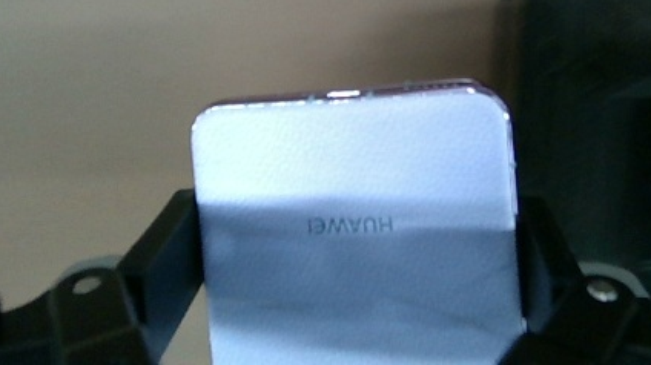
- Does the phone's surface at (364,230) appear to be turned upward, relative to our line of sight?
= No.
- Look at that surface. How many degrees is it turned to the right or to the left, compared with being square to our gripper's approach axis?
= Left by 5 deg.
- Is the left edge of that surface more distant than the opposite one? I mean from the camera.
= Yes.
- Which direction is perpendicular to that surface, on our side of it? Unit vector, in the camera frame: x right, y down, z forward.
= (-0.20, 0.28, -0.94)
